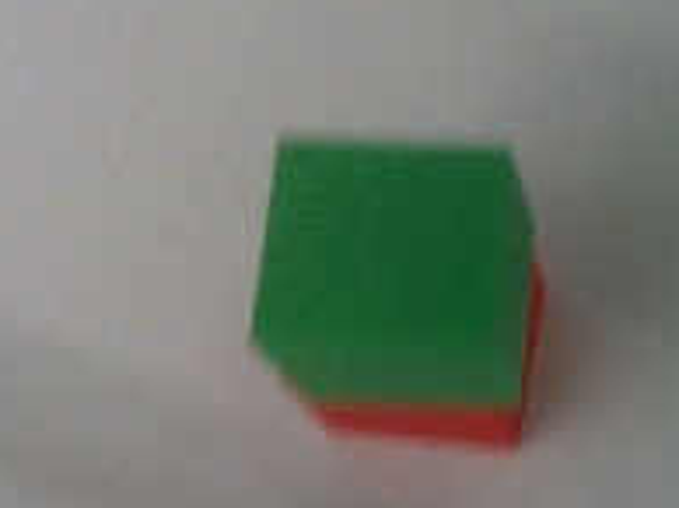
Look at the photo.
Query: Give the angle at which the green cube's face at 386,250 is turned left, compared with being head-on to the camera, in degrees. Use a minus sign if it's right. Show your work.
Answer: Normal (right, down, forward): [-0.16, -0.34, -0.93]
Result: 8
